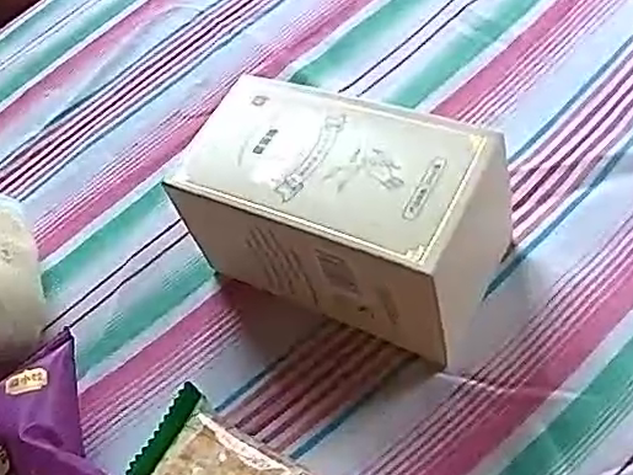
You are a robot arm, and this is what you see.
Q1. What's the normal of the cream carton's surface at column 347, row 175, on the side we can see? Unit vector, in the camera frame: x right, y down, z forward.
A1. [-0.25, -0.58, -0.78]

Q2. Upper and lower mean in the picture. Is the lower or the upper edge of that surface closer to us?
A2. The lower edge.

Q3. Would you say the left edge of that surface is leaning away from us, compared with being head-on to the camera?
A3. Yep.

